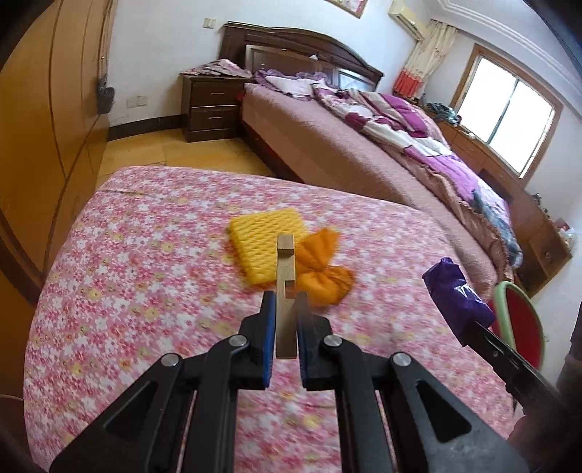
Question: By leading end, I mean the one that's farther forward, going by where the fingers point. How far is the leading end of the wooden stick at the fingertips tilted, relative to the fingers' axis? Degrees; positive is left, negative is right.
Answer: 2

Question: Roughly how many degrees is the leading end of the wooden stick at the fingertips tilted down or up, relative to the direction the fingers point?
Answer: up by 37 deg

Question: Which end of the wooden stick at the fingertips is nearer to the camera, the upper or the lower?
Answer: lower

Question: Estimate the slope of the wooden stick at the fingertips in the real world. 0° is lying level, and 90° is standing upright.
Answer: 4 deg

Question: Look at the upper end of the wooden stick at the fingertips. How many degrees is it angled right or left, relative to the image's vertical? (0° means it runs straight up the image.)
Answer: left by 1 deg

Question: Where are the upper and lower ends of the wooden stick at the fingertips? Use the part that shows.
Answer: column 284, row 234 and column 287, row 359

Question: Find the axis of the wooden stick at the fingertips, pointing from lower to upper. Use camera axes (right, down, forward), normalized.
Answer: (-0.03, -0.78, 0.63)

